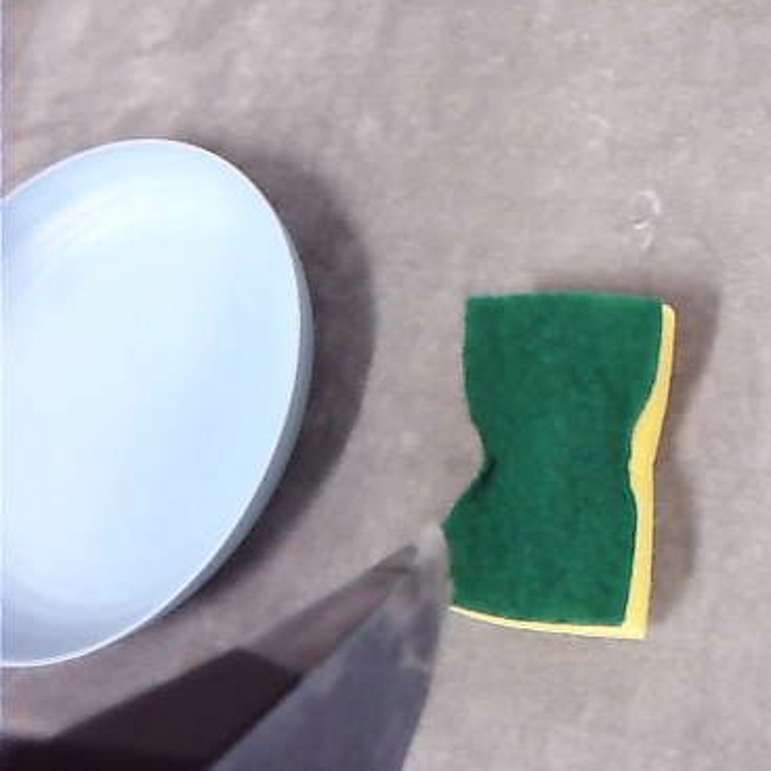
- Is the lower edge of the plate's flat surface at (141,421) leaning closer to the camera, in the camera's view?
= Yes.
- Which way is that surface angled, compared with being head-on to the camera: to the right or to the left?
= To the left.
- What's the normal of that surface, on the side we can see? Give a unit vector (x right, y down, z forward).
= x=-0.55, y=-0.26, z=-0.80
